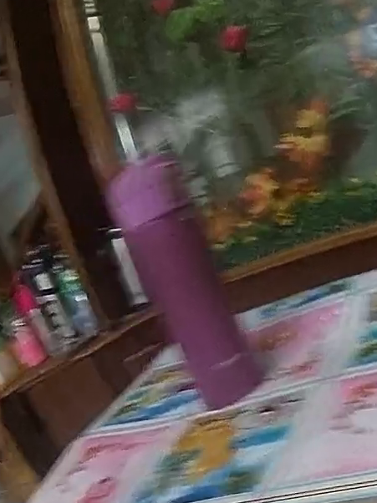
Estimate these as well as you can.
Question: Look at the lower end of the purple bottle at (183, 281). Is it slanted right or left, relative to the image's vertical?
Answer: Right

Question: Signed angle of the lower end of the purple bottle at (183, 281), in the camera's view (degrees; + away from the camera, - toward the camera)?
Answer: 8

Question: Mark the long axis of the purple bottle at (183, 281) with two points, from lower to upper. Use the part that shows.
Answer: (239, 399) and (135, 162)

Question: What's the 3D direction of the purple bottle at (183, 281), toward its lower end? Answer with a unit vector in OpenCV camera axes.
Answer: x=0.42, y=0.91, z=0.08

